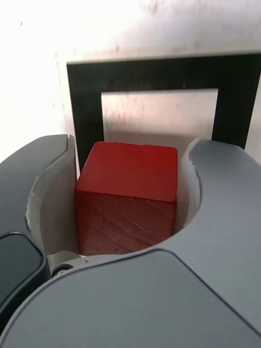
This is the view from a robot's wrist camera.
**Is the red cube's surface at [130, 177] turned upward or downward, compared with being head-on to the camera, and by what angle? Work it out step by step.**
Normal (right, down, forward): x=0.03, y=-0.80, z=-0.60
Result: Up by 52 degrees

